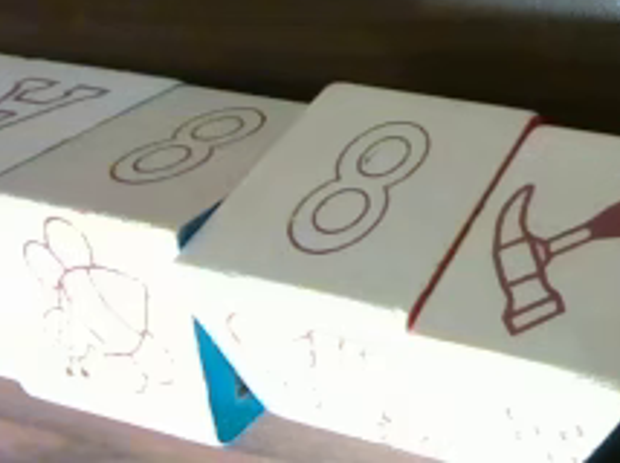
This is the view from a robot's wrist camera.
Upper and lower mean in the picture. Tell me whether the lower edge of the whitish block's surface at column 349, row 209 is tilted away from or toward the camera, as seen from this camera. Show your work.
Normal (right, down, forward): [-0.35, -0.63, -0.69]
Result: Toward.

